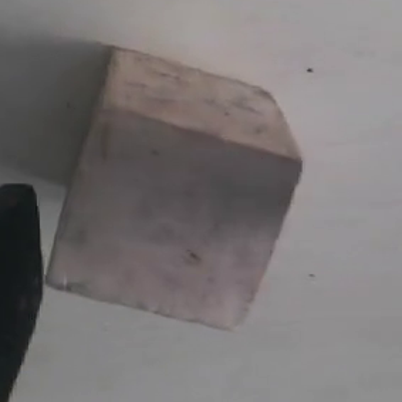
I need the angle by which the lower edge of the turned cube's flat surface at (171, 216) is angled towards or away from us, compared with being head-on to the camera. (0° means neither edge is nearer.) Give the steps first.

Normal (right, down, forward): x=0.05, y=0.48, z=-0.88
Result: Away by 30°.

